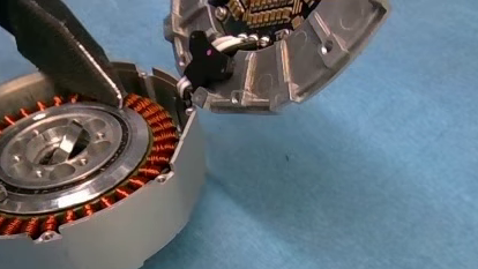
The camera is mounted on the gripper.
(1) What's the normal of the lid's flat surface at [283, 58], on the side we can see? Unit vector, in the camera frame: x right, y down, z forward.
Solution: (-0.60, -0.16, -0.78)
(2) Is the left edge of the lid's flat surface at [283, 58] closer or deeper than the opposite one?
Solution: deeper
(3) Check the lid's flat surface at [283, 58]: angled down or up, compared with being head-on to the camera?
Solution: up
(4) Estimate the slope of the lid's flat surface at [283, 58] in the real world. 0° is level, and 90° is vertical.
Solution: 51 deg
